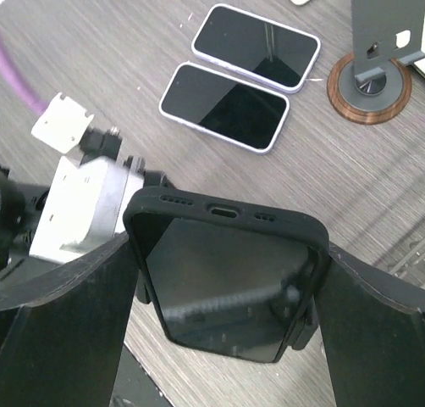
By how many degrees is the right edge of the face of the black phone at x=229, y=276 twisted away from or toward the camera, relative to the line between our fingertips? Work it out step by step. Normal (right, down, forward): [-0.21, 0.68, -0.71]
Line between the fingertips: [1.00, 0.01, -0.05]
Result: toward by 10 degrees
